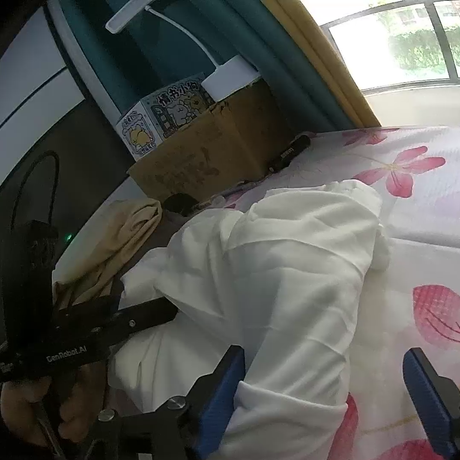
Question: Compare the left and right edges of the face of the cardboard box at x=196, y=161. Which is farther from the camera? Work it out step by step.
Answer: Normal (right, down, forward): [-0.43, 0.68, -0.59]
Result: Left.

